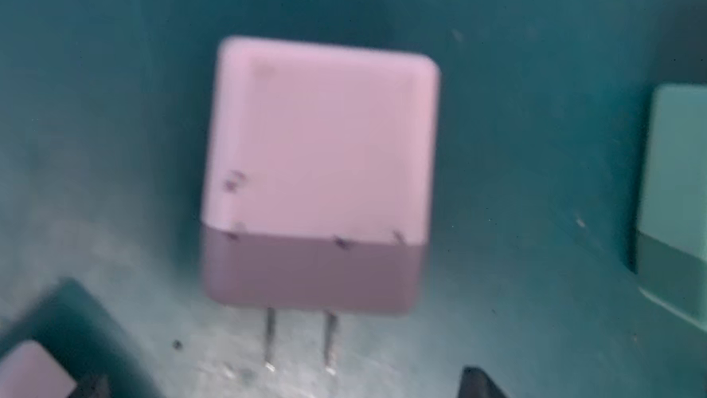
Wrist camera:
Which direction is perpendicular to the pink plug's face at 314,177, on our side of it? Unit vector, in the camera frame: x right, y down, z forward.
[0.18, 0.28, -0.94]

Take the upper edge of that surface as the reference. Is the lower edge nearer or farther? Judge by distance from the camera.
Farther.

